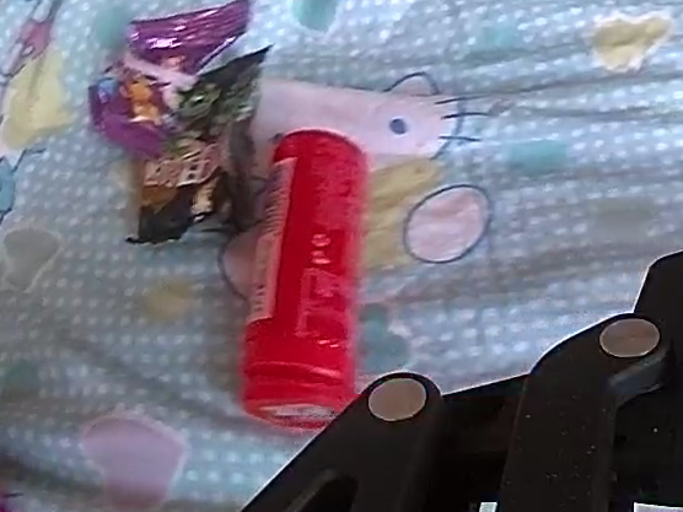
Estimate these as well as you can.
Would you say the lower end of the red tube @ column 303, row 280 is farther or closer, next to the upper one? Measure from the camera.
Closer

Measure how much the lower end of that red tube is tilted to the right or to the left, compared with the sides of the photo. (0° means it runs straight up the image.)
Left by 4 deg

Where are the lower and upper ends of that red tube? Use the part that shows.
column 299, row 430 and column 321, row 130

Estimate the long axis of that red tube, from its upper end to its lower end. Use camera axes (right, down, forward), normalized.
[-0.10, 0.87, -0.48]

